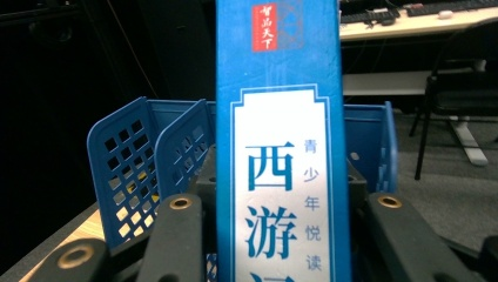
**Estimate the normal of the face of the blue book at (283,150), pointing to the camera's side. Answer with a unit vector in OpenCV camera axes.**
x=-0.17, y=-0.04, z=-0.98

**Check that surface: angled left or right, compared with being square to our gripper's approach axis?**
left

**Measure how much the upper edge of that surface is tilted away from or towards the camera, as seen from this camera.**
0°

